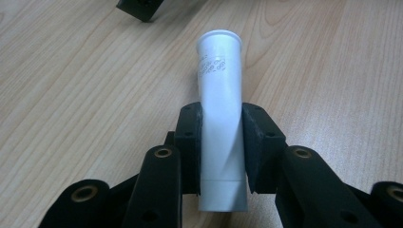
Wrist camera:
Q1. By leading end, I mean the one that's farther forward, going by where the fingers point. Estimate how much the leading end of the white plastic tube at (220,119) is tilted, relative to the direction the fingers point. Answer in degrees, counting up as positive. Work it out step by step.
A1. Ends: upper (219,30); lower (221,211)
Axis, lower to upper (right, down, forward): x=0.01, y=-0.96, z=0.27
Fingers: x=0.00, y=-0.32, z=0.95
Result: 56

